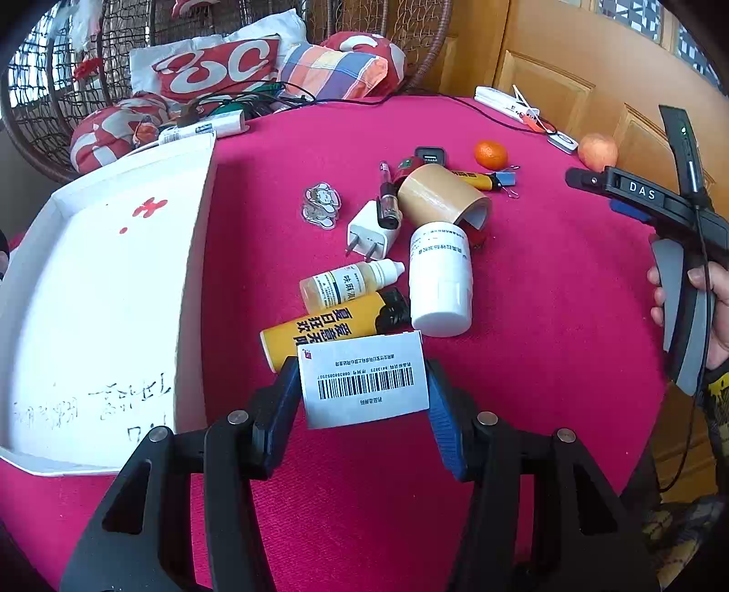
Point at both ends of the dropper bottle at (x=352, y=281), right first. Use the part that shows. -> (x=404, y=266) and (x=301, y=297)
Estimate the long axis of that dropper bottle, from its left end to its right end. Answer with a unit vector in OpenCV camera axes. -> [0.90, -0.29, 0.32]
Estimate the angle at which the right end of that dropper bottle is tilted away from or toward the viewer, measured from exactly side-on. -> away by 18°
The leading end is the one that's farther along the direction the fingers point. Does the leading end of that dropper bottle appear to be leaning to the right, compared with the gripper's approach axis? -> yep
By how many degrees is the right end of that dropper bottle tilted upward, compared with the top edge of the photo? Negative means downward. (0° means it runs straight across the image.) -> 17
